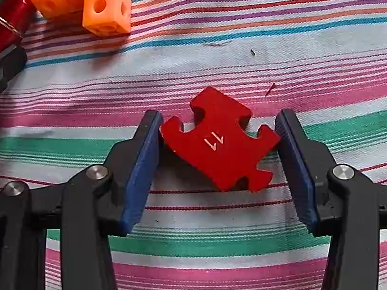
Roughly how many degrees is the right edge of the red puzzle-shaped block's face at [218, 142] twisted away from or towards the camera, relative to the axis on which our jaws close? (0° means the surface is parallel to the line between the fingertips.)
3 degrees towards
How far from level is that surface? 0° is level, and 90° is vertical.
9 degrees
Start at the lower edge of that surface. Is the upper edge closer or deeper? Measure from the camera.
Deeper
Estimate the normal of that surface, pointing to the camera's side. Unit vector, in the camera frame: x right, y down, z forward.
x=-0.13, y=-0.16, z=-0.98
